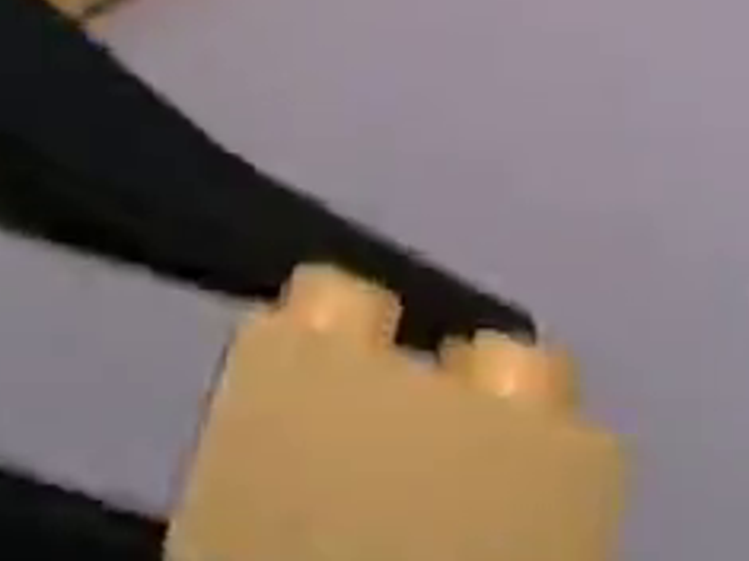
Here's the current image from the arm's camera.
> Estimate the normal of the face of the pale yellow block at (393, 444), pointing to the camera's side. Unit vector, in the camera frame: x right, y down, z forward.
[0.20, 0.06, -0.98]
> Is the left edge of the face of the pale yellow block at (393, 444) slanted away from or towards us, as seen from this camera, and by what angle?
12 deg towards us
